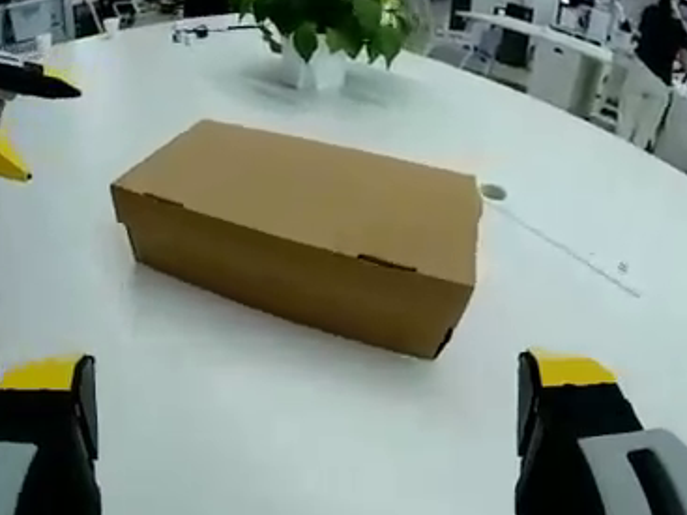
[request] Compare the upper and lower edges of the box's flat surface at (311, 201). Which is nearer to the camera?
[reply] Lower.
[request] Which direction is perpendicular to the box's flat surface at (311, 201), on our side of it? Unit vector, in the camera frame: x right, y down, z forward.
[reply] [0.10, -0.74, -0.67]
